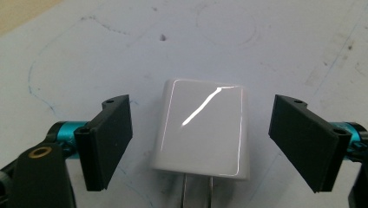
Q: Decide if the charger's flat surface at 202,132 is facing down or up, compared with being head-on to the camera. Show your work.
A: Normal (right, down, forward): x=0.01, y=-0.37, z=-0.93
Result: Up
